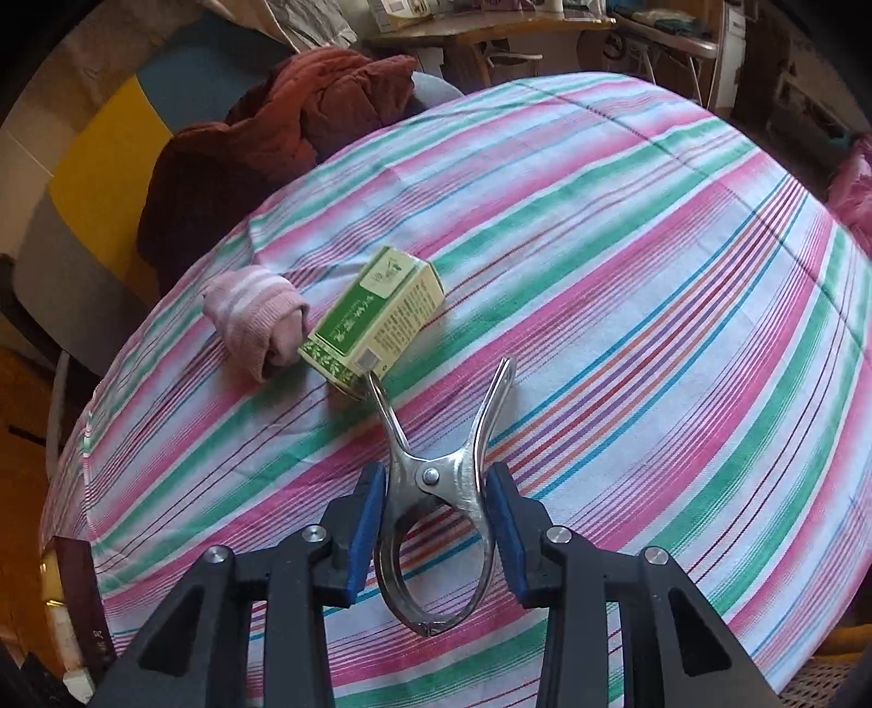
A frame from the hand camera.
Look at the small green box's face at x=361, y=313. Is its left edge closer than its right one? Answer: No
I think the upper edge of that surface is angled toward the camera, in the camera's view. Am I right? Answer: No
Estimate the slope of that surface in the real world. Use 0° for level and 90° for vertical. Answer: 2 degrees
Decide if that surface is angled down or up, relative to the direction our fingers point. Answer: Up
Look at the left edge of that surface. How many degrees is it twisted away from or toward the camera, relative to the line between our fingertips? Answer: 12 degrees away
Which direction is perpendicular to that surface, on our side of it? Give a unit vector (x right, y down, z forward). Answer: (-0.20, -0.40, -0.89)
